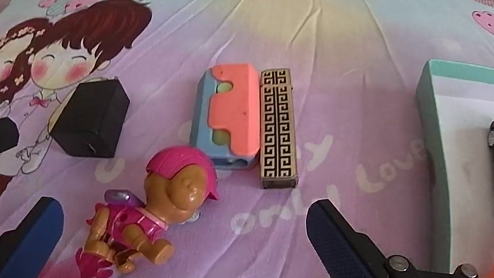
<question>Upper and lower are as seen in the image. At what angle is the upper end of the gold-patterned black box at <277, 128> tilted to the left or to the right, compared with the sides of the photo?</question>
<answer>3° left</answer>
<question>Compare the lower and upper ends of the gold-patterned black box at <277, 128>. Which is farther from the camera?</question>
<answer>upper</answer>
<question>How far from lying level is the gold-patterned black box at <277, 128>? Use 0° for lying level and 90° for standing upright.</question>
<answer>1°</answer>
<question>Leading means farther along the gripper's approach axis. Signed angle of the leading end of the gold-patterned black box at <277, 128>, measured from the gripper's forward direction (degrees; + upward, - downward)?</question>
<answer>40</answer>
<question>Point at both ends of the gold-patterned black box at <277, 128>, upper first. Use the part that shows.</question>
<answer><273, 69> and <279, 188></answer>
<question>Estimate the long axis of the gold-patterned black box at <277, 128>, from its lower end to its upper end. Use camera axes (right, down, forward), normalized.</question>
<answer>x=0.02, y=-0.85, z=0.53</answer>
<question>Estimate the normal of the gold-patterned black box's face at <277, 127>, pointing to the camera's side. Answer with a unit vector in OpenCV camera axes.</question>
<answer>x=-0.13, y=-0.52, z=-0.84</answer>
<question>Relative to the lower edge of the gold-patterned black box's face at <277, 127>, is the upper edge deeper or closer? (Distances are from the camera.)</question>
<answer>deeper</answer>
